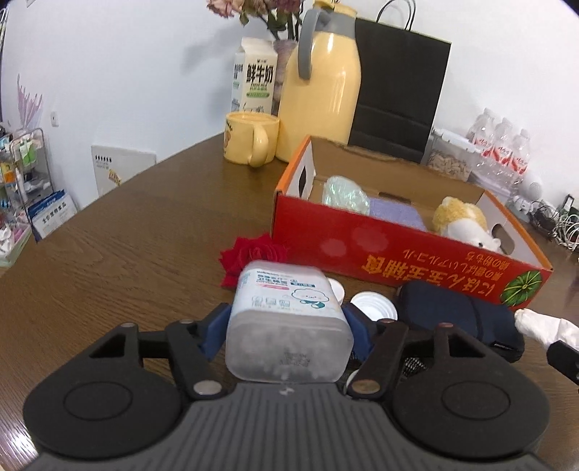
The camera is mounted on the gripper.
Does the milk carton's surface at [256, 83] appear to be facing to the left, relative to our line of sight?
no
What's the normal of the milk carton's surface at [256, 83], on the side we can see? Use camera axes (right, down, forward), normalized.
[0.44, 0.55, -0.71]
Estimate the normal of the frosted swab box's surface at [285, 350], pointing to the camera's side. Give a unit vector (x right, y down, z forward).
[0.08, 0.14, -0.99]
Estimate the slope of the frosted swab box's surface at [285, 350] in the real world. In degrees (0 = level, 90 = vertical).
62 degrees
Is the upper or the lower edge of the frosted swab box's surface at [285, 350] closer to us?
the upper edge
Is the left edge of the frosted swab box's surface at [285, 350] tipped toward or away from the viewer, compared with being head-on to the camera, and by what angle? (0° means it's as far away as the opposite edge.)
4 degrees toward the viewer
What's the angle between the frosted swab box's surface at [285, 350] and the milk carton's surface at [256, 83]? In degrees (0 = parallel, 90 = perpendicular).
35 degrees
